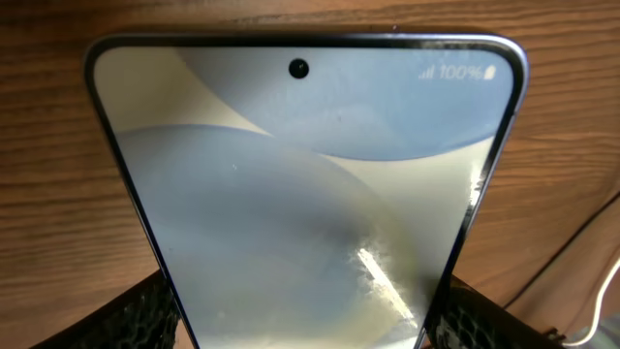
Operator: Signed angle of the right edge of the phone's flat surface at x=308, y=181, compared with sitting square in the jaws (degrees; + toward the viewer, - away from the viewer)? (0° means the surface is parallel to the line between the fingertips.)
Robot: 4
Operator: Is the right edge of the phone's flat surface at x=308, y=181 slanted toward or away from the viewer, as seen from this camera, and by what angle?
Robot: 5 degrees toward
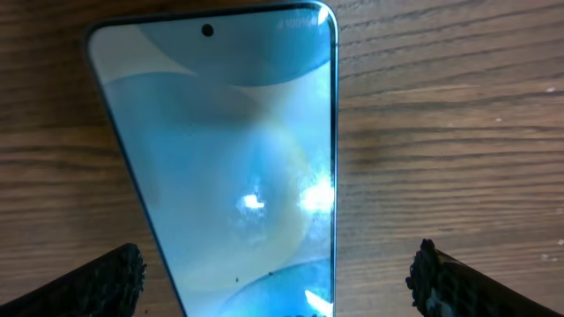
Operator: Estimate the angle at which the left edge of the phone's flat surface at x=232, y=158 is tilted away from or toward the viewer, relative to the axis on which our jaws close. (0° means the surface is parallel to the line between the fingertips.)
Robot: 1 degree toward
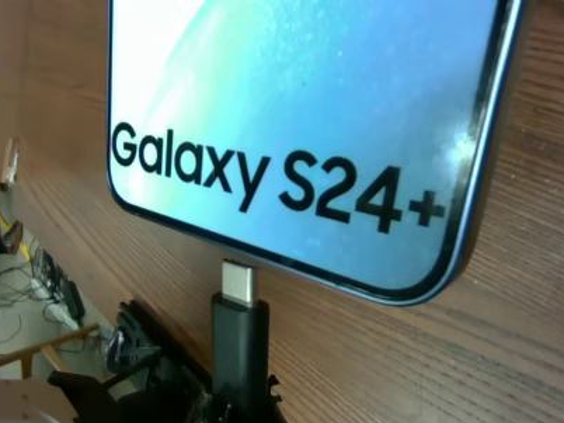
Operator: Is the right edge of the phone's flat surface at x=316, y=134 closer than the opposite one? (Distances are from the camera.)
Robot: yes
